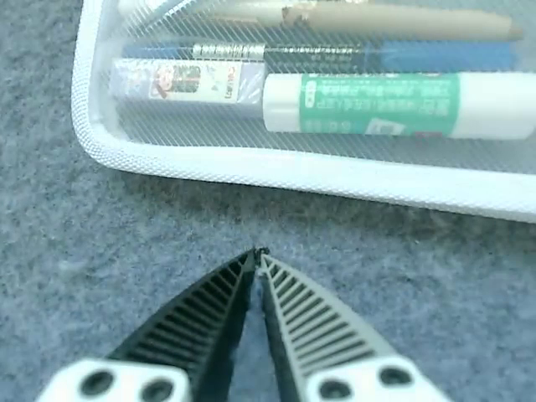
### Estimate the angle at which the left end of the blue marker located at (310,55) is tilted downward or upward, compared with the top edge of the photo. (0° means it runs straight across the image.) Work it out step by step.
Ends: left (121,49); right (515,63)
Result: 2 degrees up

